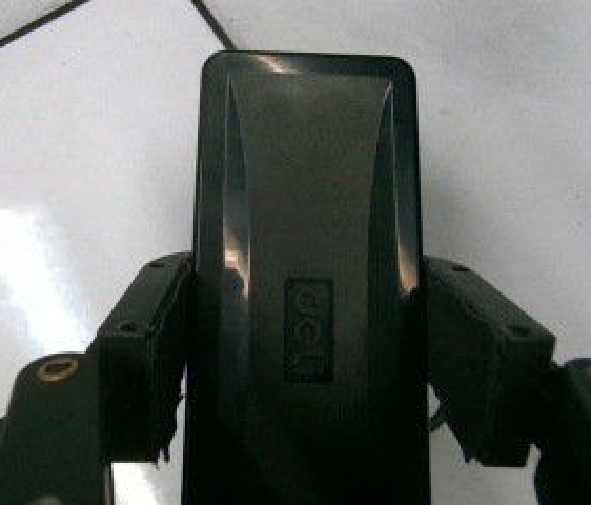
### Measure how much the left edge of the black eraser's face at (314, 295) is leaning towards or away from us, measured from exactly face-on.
8 degrees towards us

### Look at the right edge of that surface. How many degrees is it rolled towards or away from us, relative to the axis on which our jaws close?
0 degrees

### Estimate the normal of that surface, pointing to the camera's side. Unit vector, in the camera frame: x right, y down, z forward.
x=0.09, y=-0.15, z=-0.98

